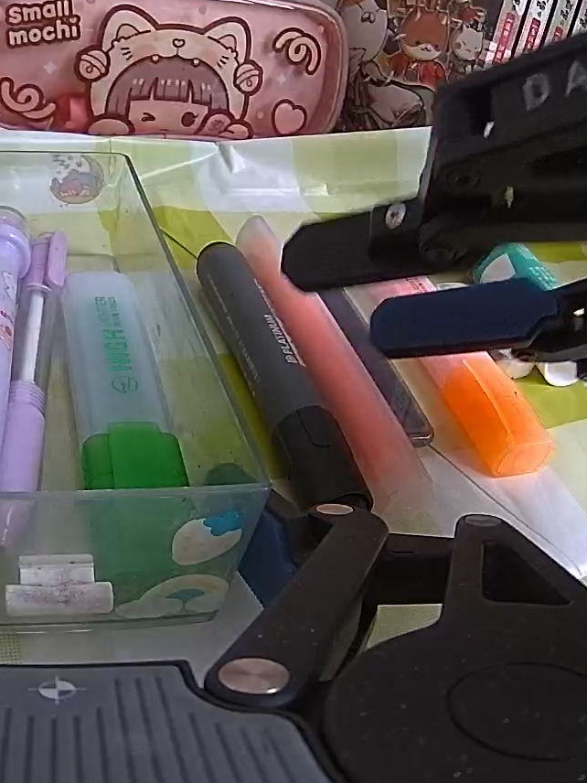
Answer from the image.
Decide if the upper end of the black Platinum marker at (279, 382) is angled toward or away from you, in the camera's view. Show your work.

Ends: upper (210, 244); lower (342, 521)
Axis, lower to upper (right, down, forward): (-0.32, -0.64, 0.69)
Result: away from me

